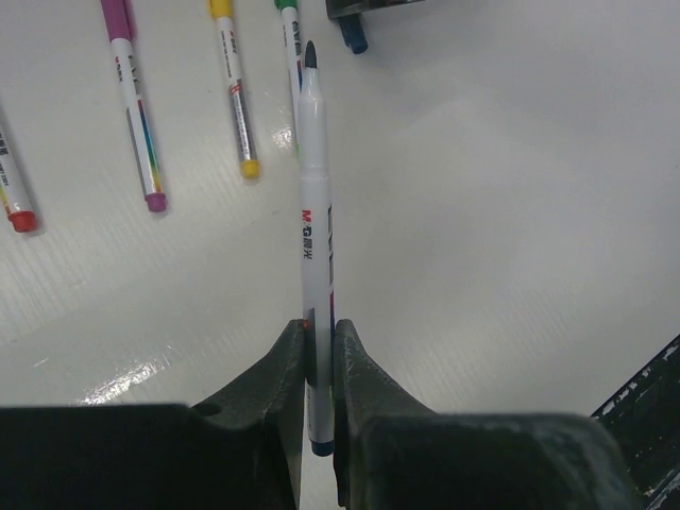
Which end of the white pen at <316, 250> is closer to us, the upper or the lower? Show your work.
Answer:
Ends: upper <311, 41>; lower <322, 455>
Axis, lower to upper (right, down, forward): x=-0.01, y=-0.96, z=-0.28
Result: upper
